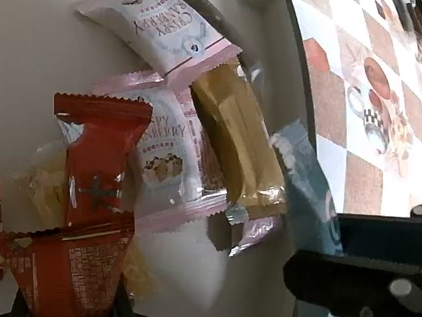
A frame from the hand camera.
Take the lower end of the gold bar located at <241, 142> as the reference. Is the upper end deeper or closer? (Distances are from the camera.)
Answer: deeper
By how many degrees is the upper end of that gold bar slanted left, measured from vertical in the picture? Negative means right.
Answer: 20
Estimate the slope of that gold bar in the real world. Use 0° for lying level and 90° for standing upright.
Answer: 9°
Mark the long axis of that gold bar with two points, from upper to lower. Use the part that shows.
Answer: <211, 68> and <264, 219>
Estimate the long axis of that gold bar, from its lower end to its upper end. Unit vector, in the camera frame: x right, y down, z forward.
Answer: x=-0.30, y=-0.93, z=0.20
